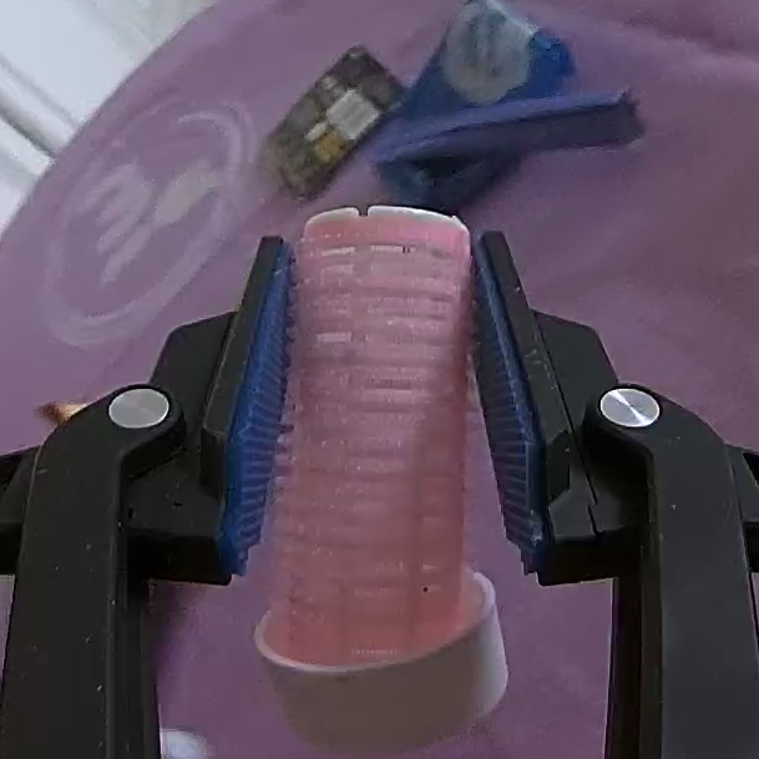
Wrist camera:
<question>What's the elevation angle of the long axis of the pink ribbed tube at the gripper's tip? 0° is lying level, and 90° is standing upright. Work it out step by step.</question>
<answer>Ends: upper (395, 208); lower (353, 670)
Axis, lower to upper (right, down, forward): (0.08, -1.00, -0.05)
Up: (-0.59, -0.36, -0.72)
Result: 20°.</answer>
